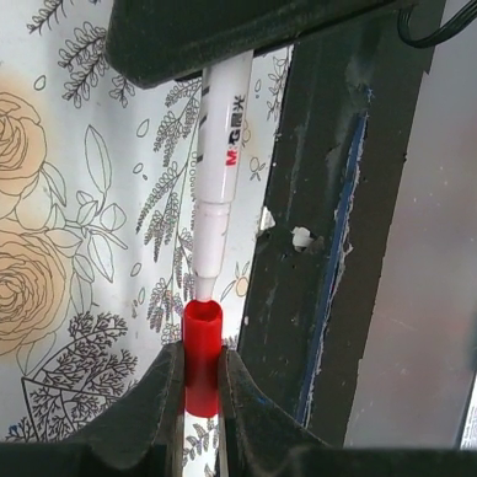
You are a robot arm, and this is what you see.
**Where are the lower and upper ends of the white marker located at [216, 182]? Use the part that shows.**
[203, 300] and [230, 49]

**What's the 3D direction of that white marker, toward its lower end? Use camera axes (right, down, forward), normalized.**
x=-0.12, y=0.88, z=0.45

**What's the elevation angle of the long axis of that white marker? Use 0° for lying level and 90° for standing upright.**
17 deg.

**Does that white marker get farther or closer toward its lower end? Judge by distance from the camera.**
Farther.

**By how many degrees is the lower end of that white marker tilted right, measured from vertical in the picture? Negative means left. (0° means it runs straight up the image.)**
-6

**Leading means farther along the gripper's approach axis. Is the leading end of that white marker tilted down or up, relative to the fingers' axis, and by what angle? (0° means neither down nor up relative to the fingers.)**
Up by 74 deg.

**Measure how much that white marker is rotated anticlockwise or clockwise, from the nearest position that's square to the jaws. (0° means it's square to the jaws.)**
Clockwise by 5 deg.

